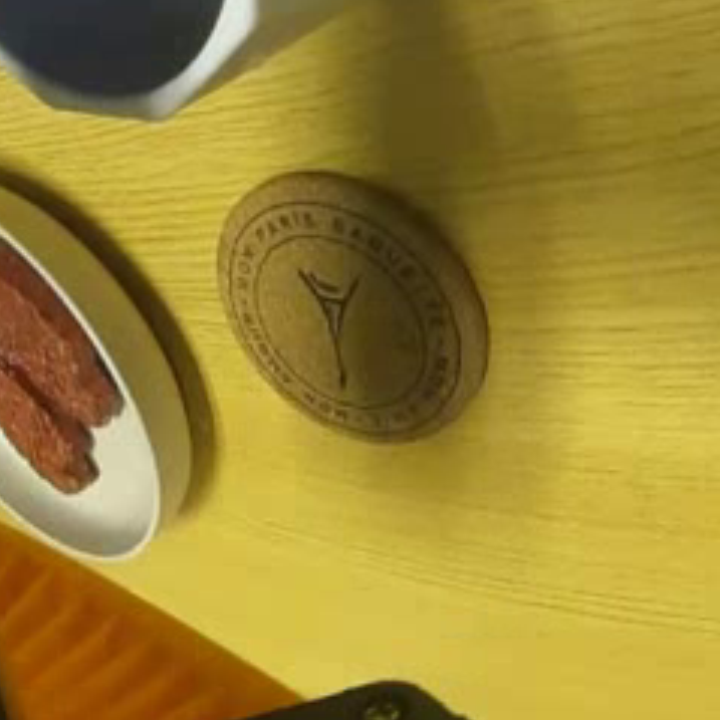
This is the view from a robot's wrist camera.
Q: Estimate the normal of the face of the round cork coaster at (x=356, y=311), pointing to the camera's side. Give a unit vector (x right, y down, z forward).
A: [-0.60, 0.49, -0.63]
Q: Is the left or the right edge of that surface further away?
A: left
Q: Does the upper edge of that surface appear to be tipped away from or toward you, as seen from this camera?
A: toward
